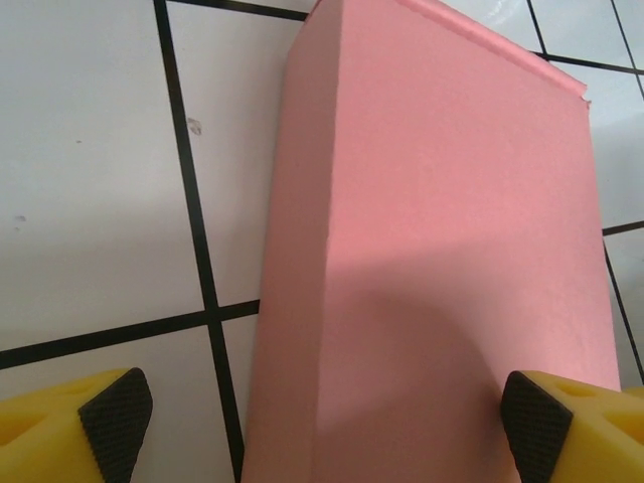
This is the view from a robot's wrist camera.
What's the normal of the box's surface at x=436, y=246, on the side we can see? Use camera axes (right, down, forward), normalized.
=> x=0.45, y=-0.20, z=-0.87
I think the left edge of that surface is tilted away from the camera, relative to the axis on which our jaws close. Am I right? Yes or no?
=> No.
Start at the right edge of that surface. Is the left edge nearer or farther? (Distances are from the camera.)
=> Nearer.
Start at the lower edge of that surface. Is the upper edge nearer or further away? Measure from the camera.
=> Further away.
